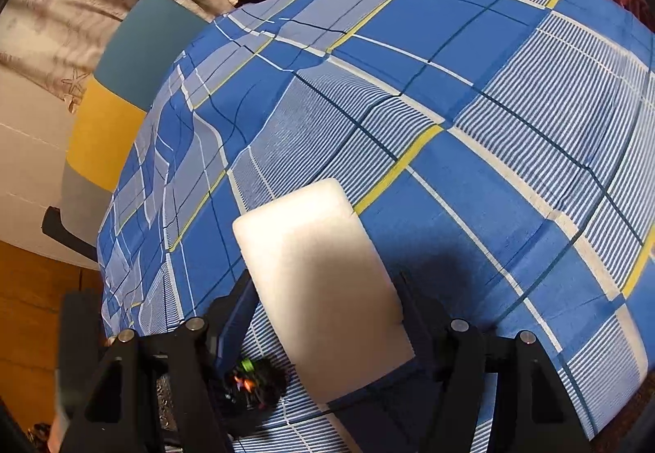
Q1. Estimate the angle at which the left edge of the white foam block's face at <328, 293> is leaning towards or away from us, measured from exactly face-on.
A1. 2° towards us

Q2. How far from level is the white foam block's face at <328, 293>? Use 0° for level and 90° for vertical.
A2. 36°

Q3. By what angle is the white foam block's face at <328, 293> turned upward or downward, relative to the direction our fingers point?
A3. 32° upward

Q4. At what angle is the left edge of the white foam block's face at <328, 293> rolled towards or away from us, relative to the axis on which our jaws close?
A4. 1° towards us

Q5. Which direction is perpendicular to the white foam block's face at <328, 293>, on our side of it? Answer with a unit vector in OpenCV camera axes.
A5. (0.03, -0.22, -0.97)

